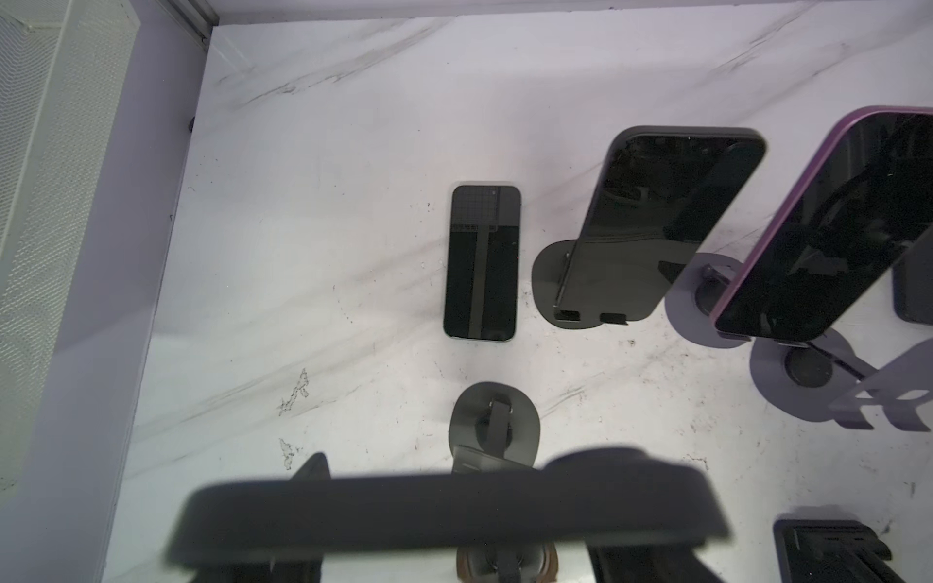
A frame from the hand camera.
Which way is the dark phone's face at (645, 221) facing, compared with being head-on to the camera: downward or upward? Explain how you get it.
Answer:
Normal (right, down, forward): [-0.09, 0.80, -0.60]
Result: Down.
